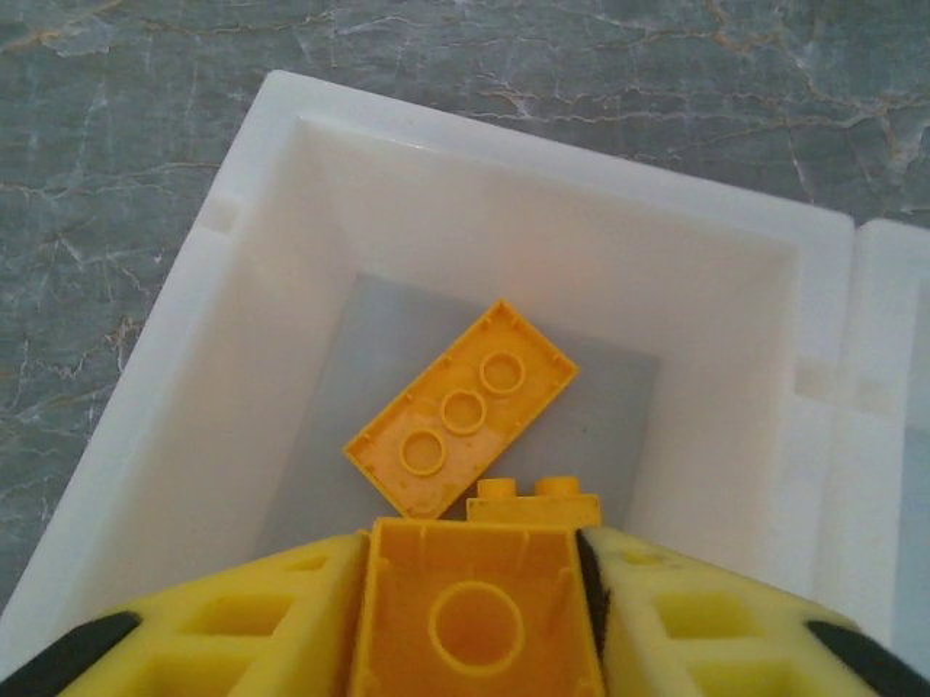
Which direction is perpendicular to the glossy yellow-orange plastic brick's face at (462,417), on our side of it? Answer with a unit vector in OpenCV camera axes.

x=0.03, y=-0.29, z=-0.96

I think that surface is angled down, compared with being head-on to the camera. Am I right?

No.

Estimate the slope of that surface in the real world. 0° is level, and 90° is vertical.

2°.

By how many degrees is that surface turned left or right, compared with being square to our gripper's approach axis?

Right by 4°.

